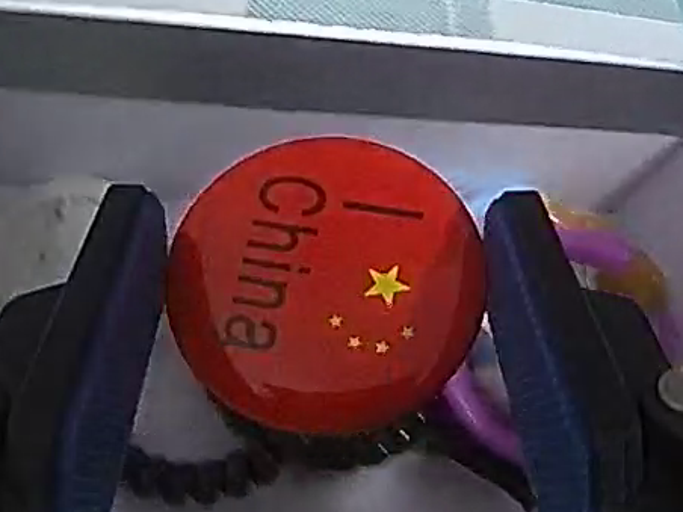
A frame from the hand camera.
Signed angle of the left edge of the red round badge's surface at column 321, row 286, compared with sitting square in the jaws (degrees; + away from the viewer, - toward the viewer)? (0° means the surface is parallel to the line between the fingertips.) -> 6
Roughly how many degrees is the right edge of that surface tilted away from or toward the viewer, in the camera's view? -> 6° toward
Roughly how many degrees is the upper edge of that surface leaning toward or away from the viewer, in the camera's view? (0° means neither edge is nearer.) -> 24° away
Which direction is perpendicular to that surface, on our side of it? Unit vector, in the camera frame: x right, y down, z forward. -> [-0.07, -0.44, -0.89]
